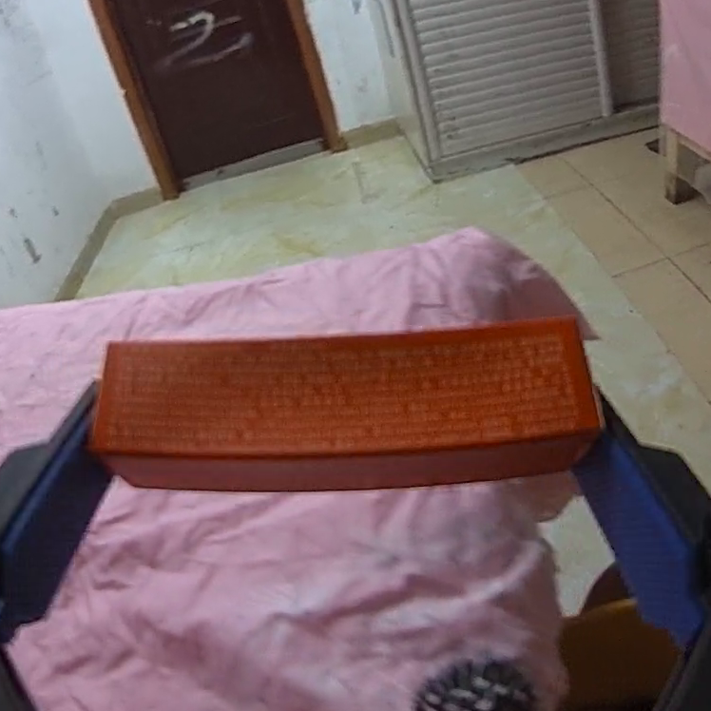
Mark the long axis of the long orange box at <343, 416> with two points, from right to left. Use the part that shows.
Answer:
<600, 382> and <86, 425>
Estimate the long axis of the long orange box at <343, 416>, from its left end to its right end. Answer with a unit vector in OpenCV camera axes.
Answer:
[1.00, -0.09, 0.00]
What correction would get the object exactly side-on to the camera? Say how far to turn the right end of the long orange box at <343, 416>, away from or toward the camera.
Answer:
Turn it away from the camera by 2 deg
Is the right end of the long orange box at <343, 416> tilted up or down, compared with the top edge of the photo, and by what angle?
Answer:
Up by 5 deg
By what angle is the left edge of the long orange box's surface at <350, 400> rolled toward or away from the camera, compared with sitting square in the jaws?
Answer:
Away by 3 deg
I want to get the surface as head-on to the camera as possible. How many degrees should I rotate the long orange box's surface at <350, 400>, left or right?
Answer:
Turn it right by 2 deg
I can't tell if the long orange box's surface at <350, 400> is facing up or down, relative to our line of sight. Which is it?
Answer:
Up
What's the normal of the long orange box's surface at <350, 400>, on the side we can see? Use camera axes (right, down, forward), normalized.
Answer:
[-0.03, -0.43, -0.90]
